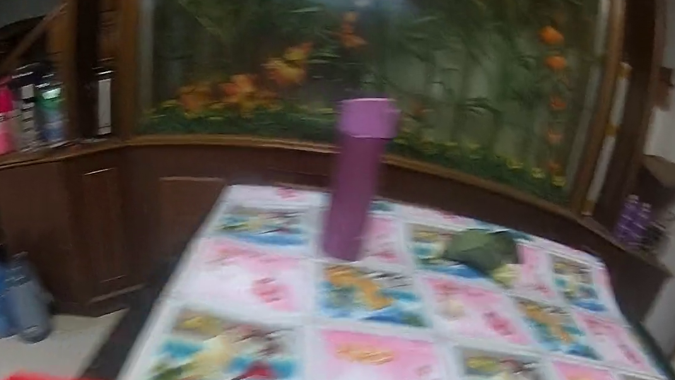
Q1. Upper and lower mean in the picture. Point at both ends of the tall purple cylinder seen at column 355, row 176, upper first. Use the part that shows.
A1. column 371, row 94 and column 338, row 259

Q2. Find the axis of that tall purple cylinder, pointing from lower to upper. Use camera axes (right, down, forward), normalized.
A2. (0.17, -0.94, -0.31)

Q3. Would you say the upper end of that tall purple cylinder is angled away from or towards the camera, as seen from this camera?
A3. Towards

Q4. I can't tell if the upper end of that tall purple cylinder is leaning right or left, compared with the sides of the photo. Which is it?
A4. Right

